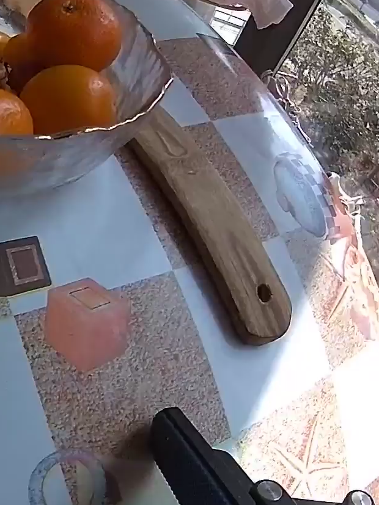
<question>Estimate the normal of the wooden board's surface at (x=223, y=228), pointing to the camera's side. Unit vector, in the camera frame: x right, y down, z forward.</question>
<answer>x=0.44, y=-0.45, z=-0.77</answer>
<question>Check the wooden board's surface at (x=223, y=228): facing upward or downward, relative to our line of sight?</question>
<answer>upward</answer>
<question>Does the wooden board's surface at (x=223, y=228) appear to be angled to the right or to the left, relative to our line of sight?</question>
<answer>to the right</answer>
